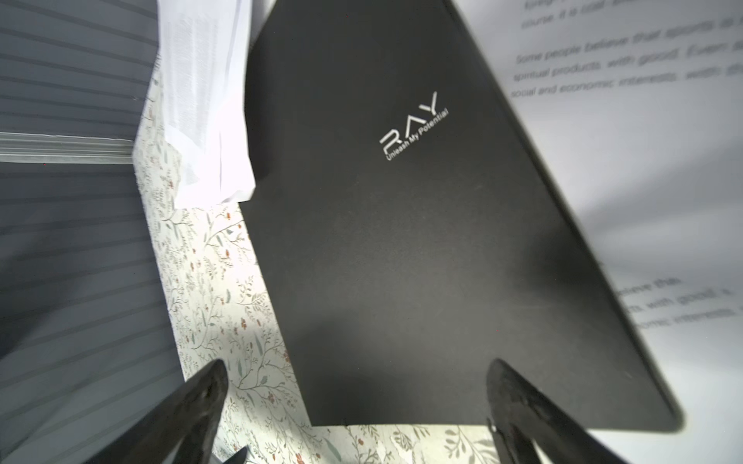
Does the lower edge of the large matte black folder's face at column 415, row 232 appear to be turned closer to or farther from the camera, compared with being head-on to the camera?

farther

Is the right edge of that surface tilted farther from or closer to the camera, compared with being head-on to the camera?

closer

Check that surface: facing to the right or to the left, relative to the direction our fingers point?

left

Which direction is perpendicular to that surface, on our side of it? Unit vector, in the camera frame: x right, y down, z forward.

(-0.60, 0.15, -0.78)

